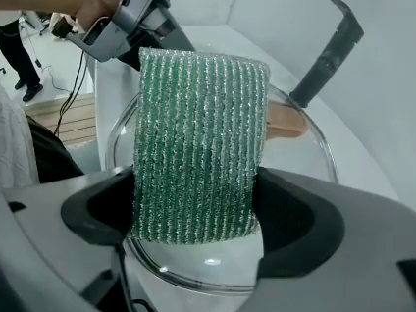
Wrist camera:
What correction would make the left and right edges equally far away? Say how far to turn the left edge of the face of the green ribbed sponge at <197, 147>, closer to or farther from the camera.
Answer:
Turn it farther from the camera by 6 deg
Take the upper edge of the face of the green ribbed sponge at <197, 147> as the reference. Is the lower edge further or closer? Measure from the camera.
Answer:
Further
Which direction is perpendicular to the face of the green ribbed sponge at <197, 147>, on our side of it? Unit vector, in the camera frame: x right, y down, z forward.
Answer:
(0.17, 0.28, -0.94)
